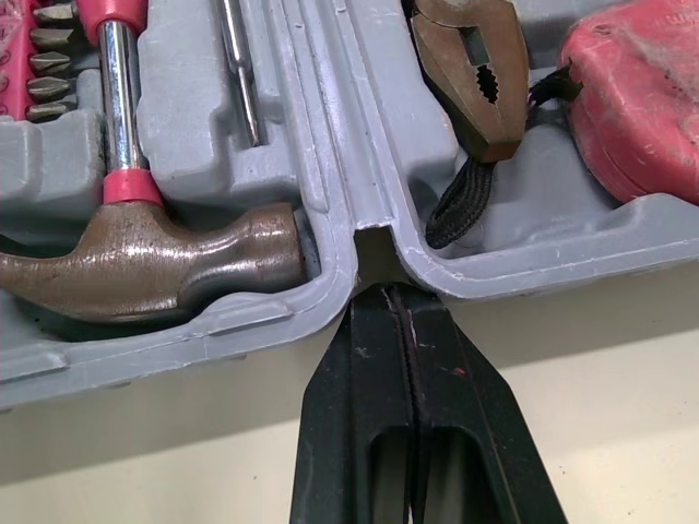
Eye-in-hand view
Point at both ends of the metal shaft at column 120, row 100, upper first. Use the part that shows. column 115, row 21 and column 124, row 172
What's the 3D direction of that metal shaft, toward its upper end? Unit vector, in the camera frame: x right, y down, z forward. [-0.19, -0.95, 0.24]
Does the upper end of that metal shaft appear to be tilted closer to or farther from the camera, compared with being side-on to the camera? Farther.
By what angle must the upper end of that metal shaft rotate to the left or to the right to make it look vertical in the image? Turn it 4 degrees right.
